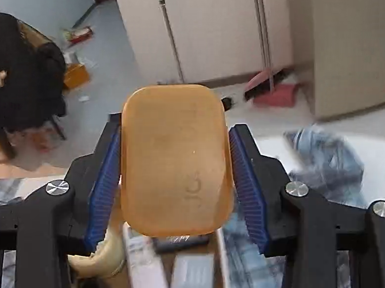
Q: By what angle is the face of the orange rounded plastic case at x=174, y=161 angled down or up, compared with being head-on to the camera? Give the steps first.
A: Normal (right, down, forward): (0.06, -0.08, -0.99)
Result: 1° up
